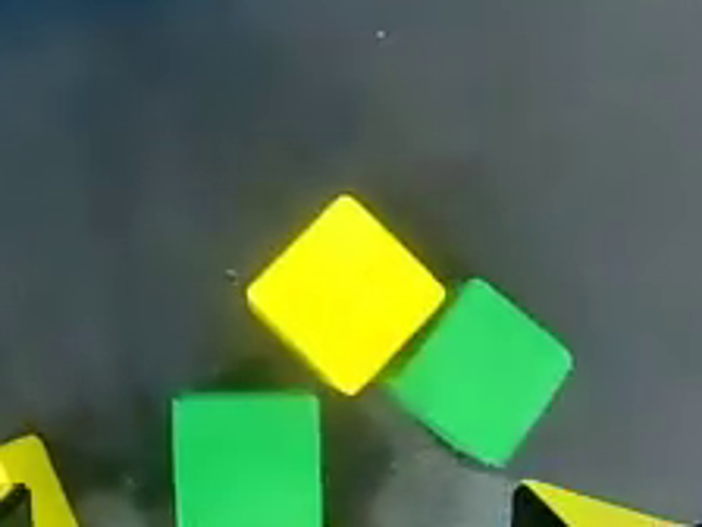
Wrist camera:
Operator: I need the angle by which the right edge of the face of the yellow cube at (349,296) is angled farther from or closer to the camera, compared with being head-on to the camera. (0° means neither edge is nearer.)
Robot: farther from the camera by 5°
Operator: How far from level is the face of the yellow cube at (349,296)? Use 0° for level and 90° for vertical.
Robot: 7°
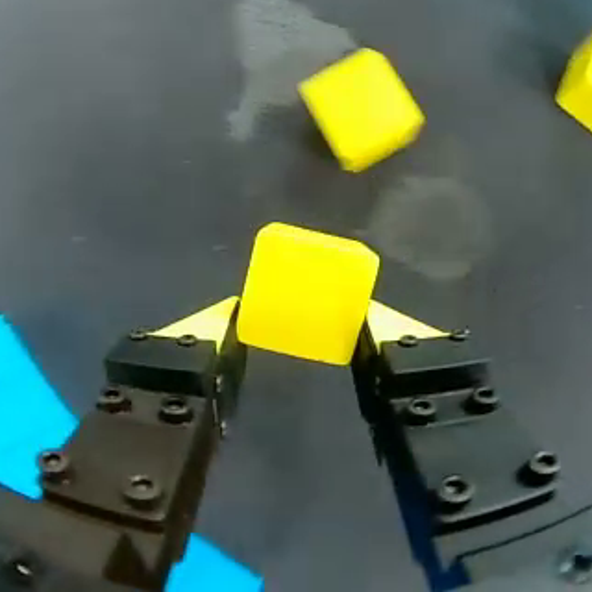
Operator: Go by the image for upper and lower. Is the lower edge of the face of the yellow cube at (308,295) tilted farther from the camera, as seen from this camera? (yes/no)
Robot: yes
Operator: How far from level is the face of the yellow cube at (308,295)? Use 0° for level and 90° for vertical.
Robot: 9°
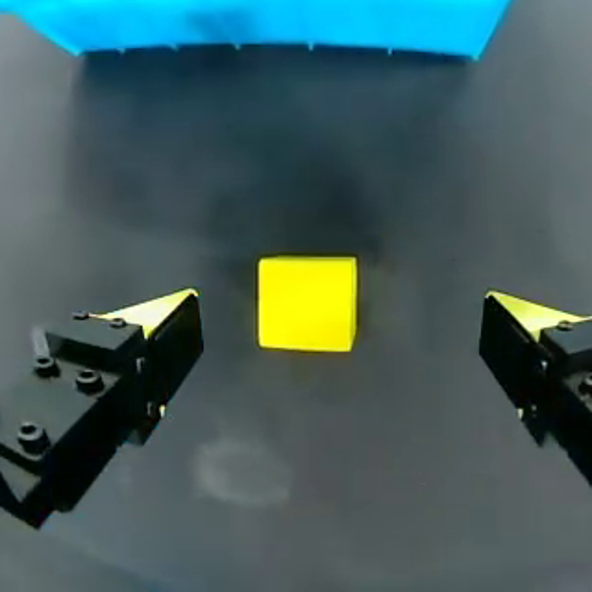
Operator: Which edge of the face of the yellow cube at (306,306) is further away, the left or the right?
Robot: the left edge
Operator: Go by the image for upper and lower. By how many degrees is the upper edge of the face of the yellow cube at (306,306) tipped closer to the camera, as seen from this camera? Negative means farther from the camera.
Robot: 8
